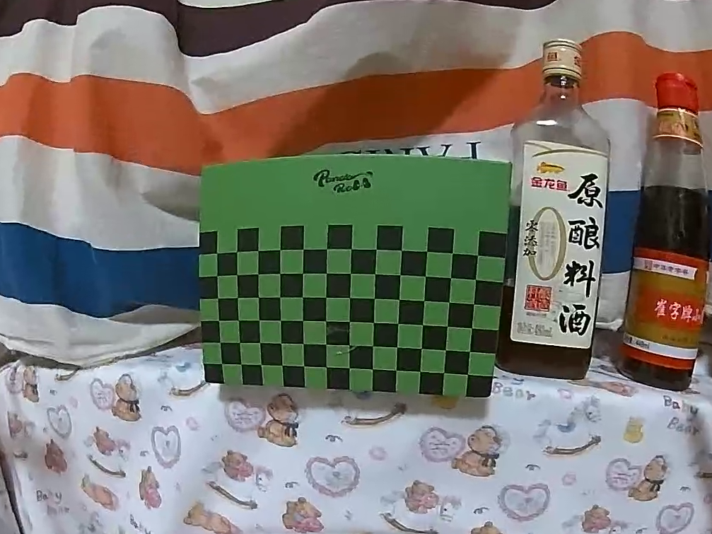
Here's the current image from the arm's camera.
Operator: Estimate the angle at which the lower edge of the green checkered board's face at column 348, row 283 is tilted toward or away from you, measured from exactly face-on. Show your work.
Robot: Normal (right, down, forward): [-0.17, 0.06, -0.98]
Result: 6 degrees away from me
